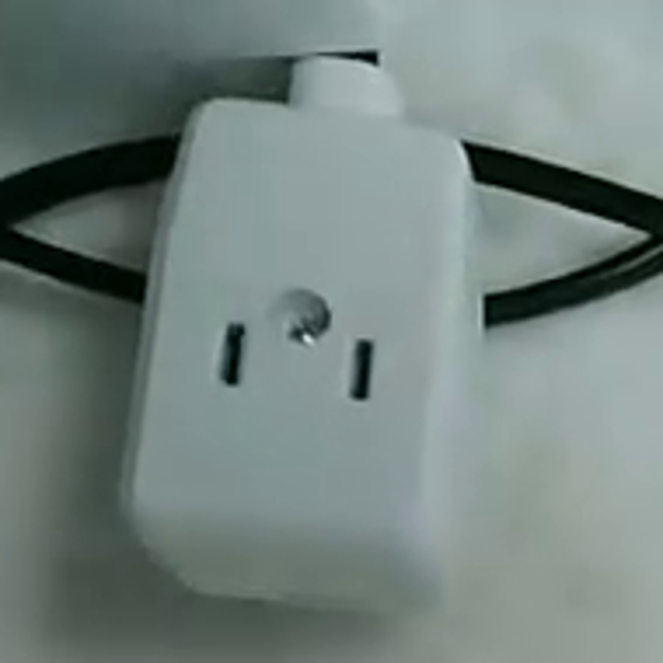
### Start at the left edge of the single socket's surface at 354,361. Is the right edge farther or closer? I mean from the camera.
closer

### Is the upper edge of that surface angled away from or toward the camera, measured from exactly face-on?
away from the camera

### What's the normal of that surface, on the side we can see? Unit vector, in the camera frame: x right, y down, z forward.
[-0.17, -0.44, -0.88]

